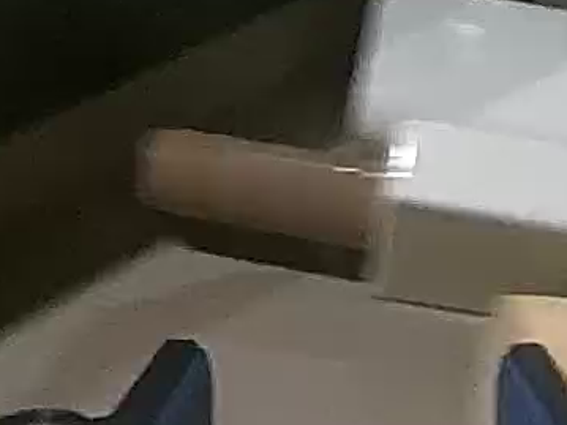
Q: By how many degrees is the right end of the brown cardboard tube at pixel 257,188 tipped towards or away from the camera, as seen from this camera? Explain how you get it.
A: Ends: right 377,206; left 138,168
Axis, left to right (right, down, forward): [0.98, 0.15, -0.11]
Result: 8 degrees towards the camera
